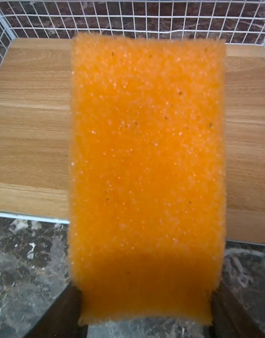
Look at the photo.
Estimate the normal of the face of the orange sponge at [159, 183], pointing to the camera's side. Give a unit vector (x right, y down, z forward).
(-0.09, -0.08, -0.99)
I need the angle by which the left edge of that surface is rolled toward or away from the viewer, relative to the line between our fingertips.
2 degrees away
